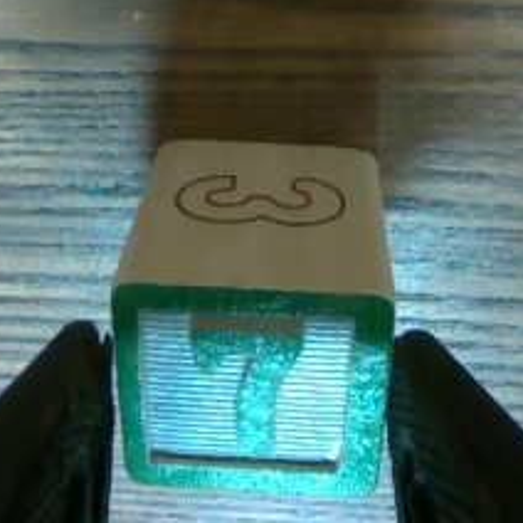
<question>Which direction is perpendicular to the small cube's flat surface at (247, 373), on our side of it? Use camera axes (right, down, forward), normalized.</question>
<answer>x=-0.05, y=0.56, z=-0.83</answer>
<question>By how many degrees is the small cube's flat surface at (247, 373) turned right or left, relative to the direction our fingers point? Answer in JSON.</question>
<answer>{"direction": "left", "degrees": 2}</answer>
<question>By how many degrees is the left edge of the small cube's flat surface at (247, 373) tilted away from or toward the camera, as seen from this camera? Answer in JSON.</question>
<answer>{"direction": "away", "degrees": 4}</answer>
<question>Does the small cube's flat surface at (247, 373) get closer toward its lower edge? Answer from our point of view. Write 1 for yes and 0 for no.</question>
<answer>0</answer>
